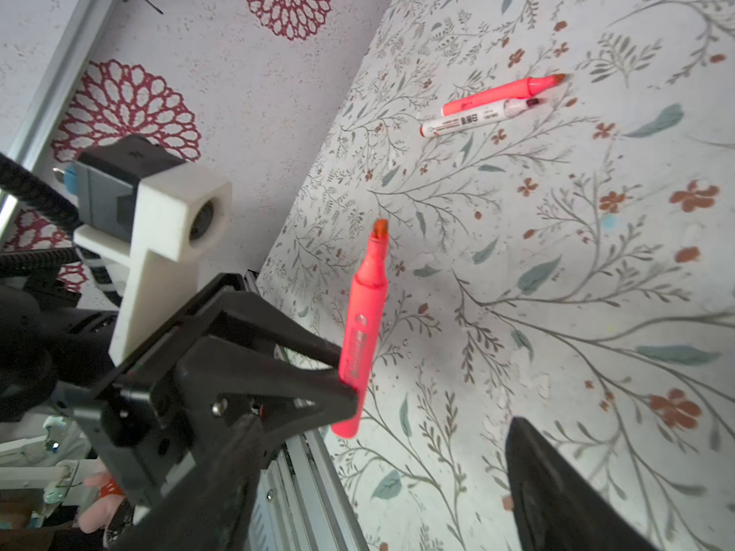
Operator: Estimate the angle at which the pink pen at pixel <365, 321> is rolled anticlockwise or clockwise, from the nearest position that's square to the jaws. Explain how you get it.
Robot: Ends: upper <378, 218>; lower <349, 438>
Axis, lower to upper (right, down, forward): (0.12, -0.86, -0.50)
Fingers: (0.03, -0.52, 0.86)
Result: 8 degrees clockwise
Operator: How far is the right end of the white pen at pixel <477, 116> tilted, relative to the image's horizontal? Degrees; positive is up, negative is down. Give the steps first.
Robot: Ends: right <542, 99>; left <420, 132>
Result: 15
